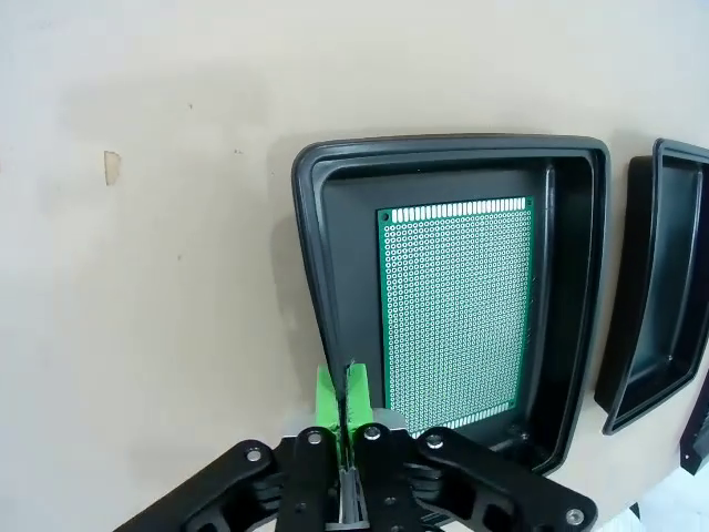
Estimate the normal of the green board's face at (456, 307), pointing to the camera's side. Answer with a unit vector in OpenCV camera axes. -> (0.29, 0.24, -0.93)
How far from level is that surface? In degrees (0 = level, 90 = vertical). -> 0 degrees
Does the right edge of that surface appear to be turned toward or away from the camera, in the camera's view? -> away from the camera
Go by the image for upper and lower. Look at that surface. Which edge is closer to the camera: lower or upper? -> the upper edge
